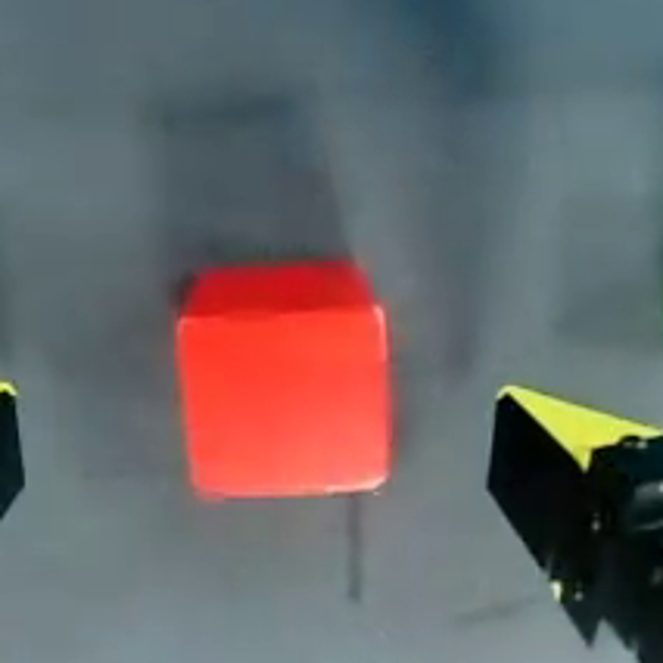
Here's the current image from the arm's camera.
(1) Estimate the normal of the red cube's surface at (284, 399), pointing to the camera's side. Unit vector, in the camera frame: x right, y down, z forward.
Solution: [0.12, 0.30, -0.95]
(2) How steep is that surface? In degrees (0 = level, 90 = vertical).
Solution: 1 degree
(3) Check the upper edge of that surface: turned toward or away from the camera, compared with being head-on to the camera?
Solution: toward
